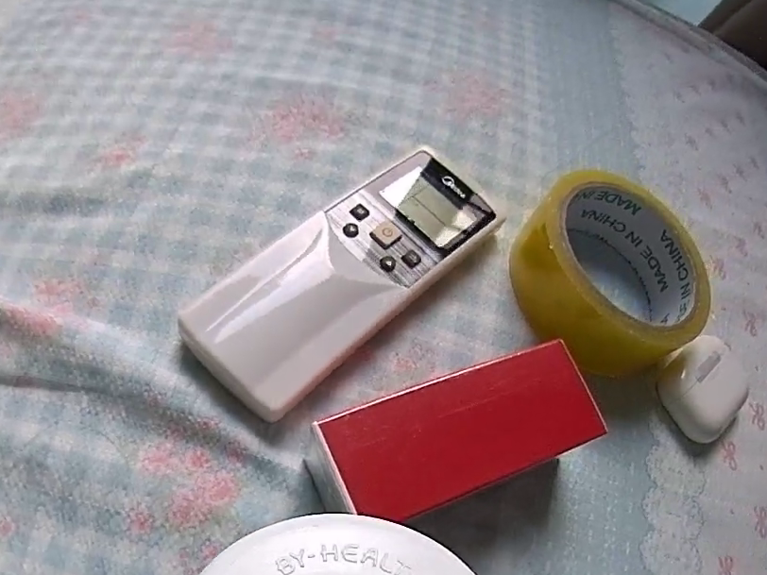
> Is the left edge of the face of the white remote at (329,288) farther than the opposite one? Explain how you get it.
Normal (right, down, forward): x=0.27, y=-0.48, z=-0.84
Result: no
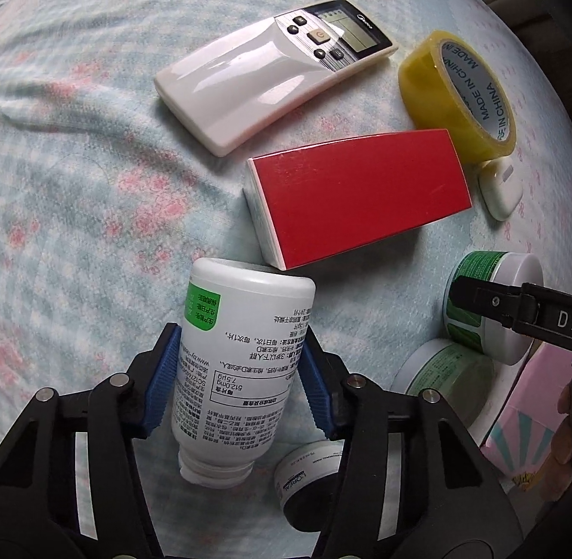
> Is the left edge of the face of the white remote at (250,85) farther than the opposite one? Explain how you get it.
Normal (right, down, forward): x=0.27, y=0.18, z=-0.95
Result: no
